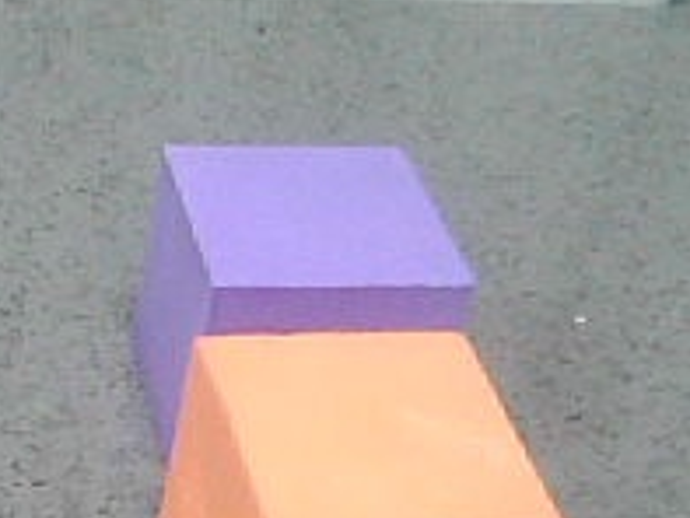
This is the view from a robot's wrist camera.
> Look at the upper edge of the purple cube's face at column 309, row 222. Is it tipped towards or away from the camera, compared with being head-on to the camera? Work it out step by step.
Normal (right, down, forward): (0.18, -0.83, -0.53)
Result: Away
